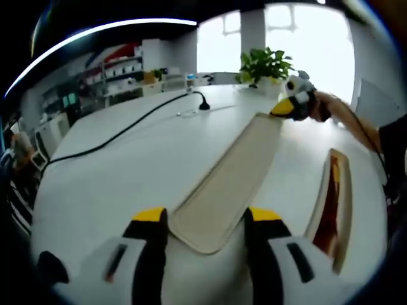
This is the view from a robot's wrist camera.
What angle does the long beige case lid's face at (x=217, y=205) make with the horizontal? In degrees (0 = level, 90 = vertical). 3 deg.
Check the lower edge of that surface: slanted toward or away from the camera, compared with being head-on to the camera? Toward.
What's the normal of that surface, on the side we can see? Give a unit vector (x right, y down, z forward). [-0.01, -0.80, -0.60]
